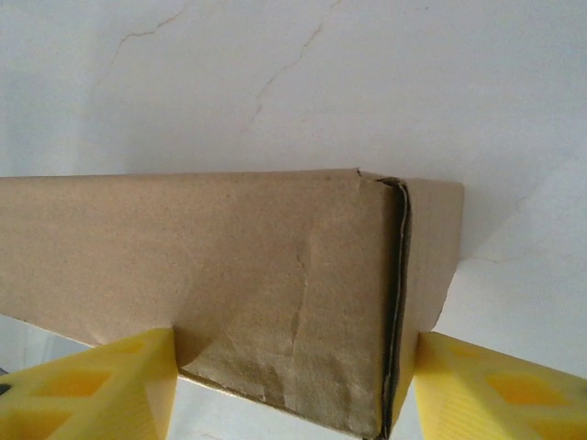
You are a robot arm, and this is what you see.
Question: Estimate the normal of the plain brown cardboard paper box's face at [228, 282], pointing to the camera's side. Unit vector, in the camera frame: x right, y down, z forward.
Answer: [-0.49, 0.08, -0.87]

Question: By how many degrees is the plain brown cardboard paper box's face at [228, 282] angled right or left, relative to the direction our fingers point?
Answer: Left by 31°.

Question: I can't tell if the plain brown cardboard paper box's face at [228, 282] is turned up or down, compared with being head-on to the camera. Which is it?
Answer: Down.

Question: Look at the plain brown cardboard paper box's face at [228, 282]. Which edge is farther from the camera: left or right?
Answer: Left.

